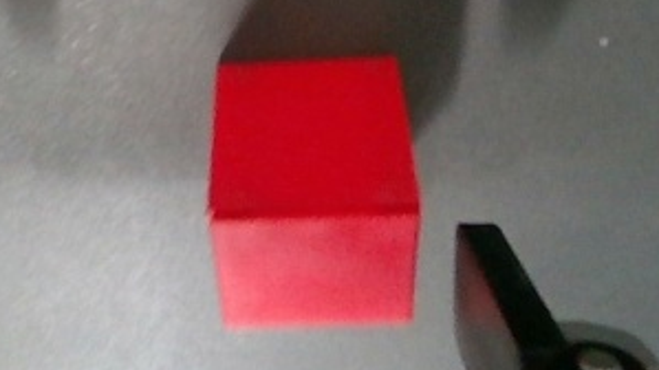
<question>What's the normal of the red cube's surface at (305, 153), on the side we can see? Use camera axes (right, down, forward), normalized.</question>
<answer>[-0.02, -0.64, -0.77]</answer>
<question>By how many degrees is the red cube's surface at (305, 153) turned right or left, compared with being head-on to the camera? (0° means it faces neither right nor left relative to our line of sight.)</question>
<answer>left by 3 degrees</answer>
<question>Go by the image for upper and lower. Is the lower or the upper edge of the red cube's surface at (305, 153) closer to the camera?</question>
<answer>lower</answer>
